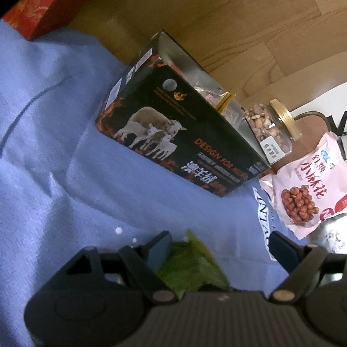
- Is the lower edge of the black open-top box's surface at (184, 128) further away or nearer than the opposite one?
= further away
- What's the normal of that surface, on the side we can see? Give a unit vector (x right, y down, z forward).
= x=0.10, y=0.76, z=-0.64
